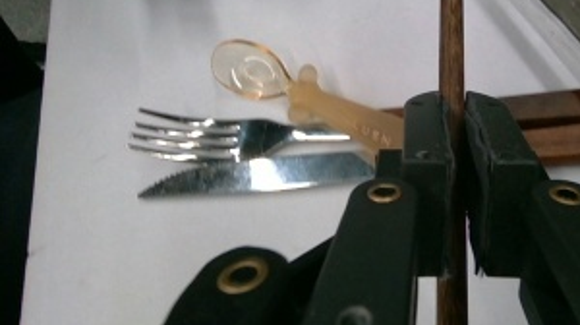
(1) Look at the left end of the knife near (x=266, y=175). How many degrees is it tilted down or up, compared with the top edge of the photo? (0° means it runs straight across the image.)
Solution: 5 degrees down
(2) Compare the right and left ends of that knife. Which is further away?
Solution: The left end
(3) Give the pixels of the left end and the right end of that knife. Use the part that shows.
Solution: (x=140, y=187) and (x=373, y=165)
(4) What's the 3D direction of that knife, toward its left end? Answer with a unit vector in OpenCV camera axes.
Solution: x=-0.93, y=0.07, z=0.37
